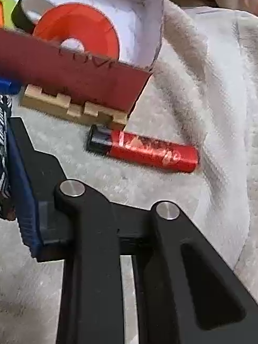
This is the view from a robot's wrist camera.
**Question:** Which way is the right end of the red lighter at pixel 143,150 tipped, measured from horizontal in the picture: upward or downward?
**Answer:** downward

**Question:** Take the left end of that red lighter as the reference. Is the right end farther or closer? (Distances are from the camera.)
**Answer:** farther

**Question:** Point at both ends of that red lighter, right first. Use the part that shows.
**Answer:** 198,162 and 87,136

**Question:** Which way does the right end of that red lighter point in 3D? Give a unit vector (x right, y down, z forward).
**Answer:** [0.93, 0.25, 0.25]

